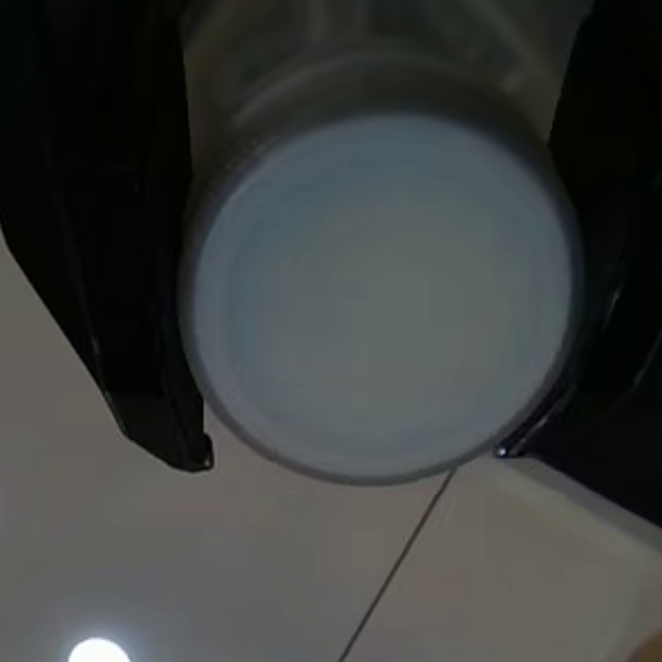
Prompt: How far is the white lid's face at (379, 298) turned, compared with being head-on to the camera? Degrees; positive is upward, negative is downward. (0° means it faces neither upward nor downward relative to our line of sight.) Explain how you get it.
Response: Normal (right, down, forward): [0.06, 0.44, -0.90]
Result: -24

